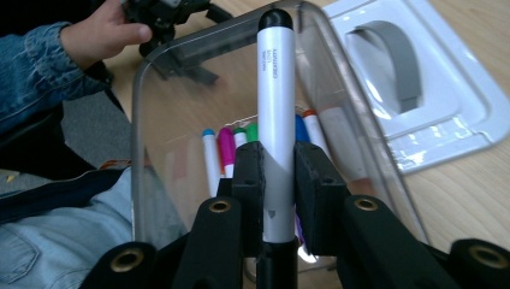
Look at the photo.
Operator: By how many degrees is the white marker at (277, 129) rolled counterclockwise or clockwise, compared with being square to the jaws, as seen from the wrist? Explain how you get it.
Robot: Ends: upper (276, 9); lower (278, 242)
Axis, lower to upper (right, down, forward): x=0.00, y=-1.00, z=0.05
Fingers: x=-0.01, y=-0.31, z=0.95
Result: 0 degrees
